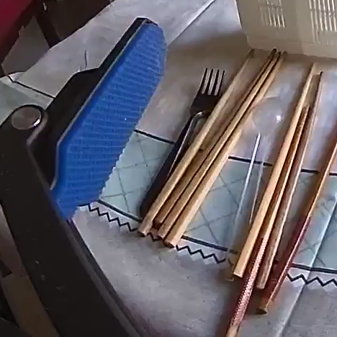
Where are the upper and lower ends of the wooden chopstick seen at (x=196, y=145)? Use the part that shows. (x=255, y=55) and (x=138, y=232)
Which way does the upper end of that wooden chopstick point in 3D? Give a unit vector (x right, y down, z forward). (0.50, -0.72, 0.48)
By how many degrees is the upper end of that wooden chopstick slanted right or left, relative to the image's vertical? Right by 33 deg
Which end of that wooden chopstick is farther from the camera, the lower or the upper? Upper
